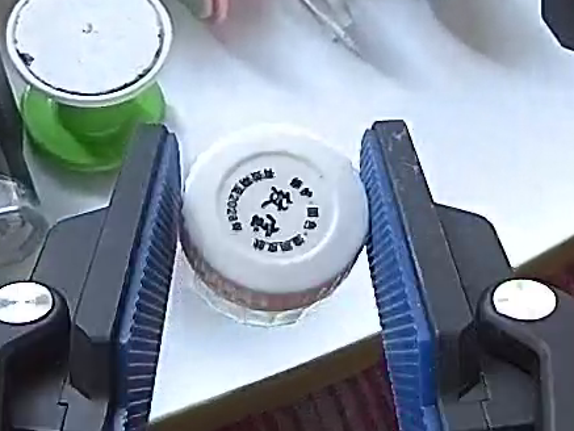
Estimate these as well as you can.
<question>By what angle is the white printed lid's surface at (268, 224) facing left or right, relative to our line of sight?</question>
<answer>3° right.</answer>
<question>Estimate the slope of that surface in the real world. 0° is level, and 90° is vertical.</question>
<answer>13°.</answer>
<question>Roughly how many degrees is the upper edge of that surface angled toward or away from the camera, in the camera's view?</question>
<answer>13° away from the camera.</answer>
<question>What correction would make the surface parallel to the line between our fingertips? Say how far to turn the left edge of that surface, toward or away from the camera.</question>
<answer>Turn it 2° away from the camera.</answer>
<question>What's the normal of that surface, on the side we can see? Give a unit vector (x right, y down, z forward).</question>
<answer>(0.07, -0.24, -0.97)</answer>
